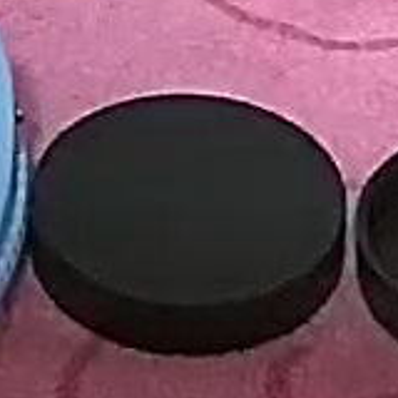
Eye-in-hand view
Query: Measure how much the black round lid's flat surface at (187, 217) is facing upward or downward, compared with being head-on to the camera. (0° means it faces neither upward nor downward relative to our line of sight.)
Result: Up by 48°
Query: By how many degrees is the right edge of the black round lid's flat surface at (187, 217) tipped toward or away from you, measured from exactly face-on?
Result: Away by 1°
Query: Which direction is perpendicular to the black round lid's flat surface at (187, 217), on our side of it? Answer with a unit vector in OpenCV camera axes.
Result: (0.02, -0.75, -0.66)
